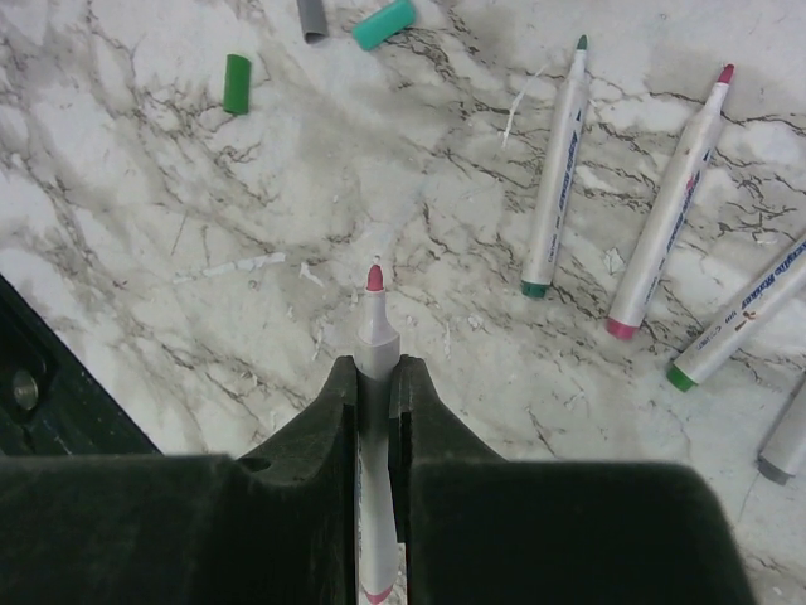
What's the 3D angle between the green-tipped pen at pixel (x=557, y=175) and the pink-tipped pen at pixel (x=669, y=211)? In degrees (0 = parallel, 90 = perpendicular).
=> 8 degrees.
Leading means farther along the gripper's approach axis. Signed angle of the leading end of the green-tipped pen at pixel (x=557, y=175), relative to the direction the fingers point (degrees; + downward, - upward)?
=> -49
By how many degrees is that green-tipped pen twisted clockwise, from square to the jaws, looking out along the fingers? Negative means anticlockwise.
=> 13
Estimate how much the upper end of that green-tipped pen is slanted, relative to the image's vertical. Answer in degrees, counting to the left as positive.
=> -11
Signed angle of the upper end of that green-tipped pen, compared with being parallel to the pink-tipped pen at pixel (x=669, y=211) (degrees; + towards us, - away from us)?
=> -3
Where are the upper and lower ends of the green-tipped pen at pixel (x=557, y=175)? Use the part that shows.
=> (x=585, y=35) and (x=532, y=297)
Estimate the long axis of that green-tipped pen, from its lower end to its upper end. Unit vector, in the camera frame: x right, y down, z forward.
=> (0.16, -0.97, -0.15)
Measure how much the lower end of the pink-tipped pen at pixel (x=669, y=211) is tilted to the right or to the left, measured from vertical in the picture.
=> 22 degrees to the left.
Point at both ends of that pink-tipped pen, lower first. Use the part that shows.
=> (x=617, y=337) and (x=729, y=63)
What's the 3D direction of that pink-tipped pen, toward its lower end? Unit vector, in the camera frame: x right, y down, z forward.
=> (-0.28, 0.93, 0.23)
